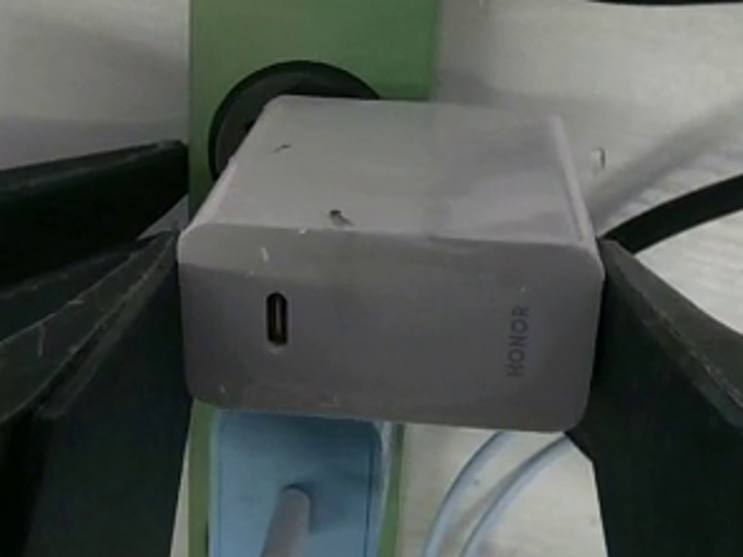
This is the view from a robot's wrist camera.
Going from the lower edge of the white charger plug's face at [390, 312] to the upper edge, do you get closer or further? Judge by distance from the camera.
closer
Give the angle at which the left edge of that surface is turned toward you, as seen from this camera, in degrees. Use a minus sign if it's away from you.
-7
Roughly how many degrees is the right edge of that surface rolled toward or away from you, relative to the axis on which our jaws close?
5 degrees toward me
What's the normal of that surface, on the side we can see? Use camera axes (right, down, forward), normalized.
[-0.12, 0.38, -0.91]
